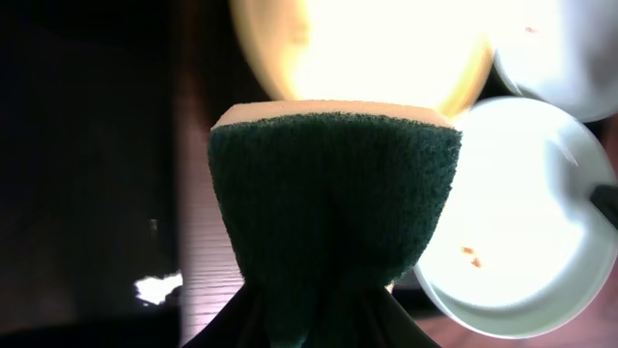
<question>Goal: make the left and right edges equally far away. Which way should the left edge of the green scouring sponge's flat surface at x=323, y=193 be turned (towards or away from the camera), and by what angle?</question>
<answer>Turn it 3 degrees away from the camera</answer>
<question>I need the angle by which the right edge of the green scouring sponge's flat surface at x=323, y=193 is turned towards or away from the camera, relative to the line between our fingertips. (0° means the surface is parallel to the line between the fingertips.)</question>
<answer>1 degree away</answer>
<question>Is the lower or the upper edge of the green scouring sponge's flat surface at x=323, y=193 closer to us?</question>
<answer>Upper</answer>
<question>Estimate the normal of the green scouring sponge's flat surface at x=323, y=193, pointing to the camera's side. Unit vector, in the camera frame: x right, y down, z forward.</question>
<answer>(0.01, 0.31, -0.95)</answer>
